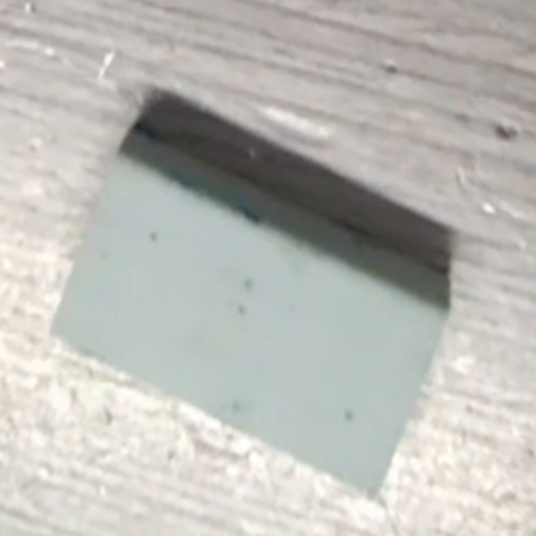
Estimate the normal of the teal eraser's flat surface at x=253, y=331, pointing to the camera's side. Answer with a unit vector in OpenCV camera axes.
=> x=-0.19, y=0.39, z=-0.90
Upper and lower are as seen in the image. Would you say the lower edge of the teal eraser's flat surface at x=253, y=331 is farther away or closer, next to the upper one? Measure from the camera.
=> Farther away.
